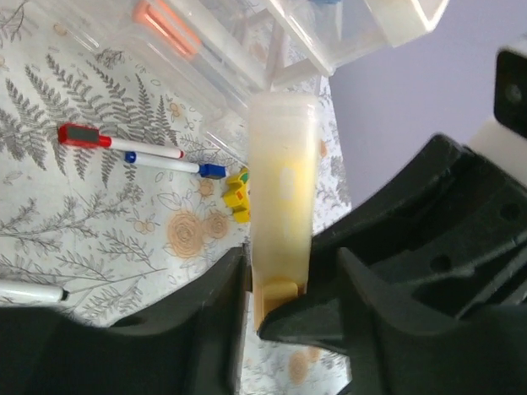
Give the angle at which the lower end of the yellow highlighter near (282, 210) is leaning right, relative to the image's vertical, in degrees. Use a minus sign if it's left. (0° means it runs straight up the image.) -2
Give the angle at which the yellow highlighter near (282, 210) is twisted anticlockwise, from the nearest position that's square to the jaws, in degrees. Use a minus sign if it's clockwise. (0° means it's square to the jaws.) -3
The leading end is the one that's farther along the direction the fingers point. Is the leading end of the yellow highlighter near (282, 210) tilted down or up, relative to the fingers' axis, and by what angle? 71° up
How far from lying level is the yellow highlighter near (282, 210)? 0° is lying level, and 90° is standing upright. 29°
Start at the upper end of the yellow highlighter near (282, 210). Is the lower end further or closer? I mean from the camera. further
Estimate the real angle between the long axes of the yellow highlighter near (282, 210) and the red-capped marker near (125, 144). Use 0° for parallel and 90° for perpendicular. 64°
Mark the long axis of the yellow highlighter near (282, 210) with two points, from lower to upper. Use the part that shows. (278, 329) and (286, 93)
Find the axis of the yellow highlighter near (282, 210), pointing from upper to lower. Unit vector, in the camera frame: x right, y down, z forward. (0.00, 0.86, 0.50)
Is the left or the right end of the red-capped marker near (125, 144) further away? right
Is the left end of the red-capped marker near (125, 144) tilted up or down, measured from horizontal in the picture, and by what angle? 10° up
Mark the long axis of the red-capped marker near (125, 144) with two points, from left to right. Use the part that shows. (58, 132) and (183, 155)
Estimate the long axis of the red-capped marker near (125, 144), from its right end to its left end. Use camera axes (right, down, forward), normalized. (-0.58, -0.04, -0.81)
